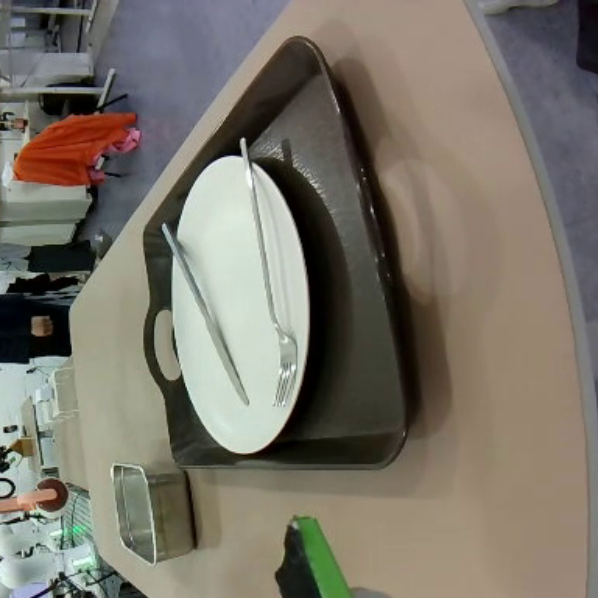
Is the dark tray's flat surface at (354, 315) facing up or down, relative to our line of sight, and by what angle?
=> Down by 2 degrees
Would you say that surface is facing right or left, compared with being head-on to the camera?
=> Left
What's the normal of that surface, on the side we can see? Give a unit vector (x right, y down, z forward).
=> [-0.78, 0.01, -0.63]
